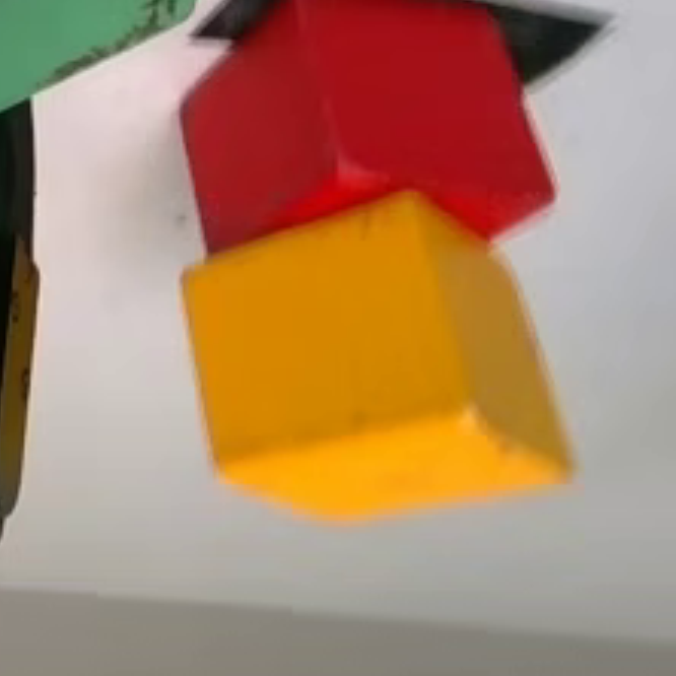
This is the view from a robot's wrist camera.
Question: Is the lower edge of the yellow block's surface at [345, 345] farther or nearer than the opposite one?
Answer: nearer

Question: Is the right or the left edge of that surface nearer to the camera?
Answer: right

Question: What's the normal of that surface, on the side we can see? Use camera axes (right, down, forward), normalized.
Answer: x=-0.47, y=-0.22, z=-0.85

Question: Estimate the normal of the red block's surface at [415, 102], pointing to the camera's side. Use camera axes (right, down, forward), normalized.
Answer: x=0.56, y=-0.39, z=-0.73

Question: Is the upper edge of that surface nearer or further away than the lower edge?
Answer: further away

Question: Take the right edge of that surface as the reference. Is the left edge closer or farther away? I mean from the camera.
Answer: closer

